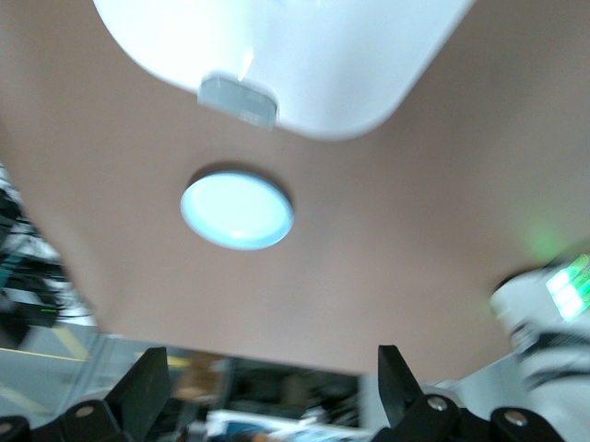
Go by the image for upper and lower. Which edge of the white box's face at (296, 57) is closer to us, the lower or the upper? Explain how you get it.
Normal (right, down, forward): (-0.08, 0.76, -0.65)
Result: upper
